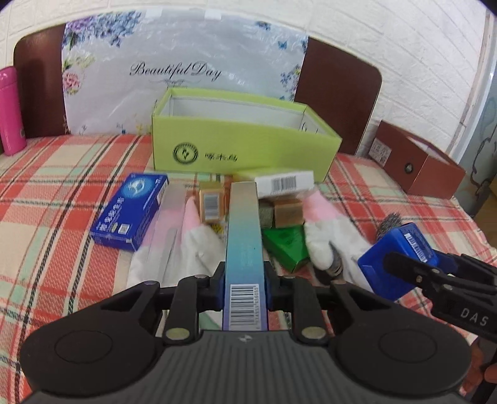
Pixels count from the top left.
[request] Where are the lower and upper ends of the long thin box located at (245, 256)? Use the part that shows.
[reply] (247, 331) and (243, 182)
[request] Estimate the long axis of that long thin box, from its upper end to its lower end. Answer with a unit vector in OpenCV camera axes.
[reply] x=0.03, y=0.55, z=-0.84
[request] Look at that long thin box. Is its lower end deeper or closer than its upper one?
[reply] Closer.
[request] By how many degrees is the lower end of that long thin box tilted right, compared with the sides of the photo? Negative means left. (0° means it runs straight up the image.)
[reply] 1
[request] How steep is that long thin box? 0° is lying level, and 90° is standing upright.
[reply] 8 degrees.
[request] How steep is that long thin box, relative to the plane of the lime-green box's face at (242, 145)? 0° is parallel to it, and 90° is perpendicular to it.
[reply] 78 degrees.
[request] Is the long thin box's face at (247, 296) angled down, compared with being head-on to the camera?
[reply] No.
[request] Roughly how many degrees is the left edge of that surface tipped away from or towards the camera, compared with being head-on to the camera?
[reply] Away by 1 degree.
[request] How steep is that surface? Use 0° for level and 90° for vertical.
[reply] 17 degrees.
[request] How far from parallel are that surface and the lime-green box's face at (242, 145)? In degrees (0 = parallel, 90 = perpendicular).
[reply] 76 degrees.
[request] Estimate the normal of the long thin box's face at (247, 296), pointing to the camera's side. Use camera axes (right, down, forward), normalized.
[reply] x=-0.01, y=-0.88, z=-0.48
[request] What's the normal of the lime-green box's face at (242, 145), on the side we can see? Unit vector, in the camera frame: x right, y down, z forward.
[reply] x=0.14, y=0.68, z=-0.72
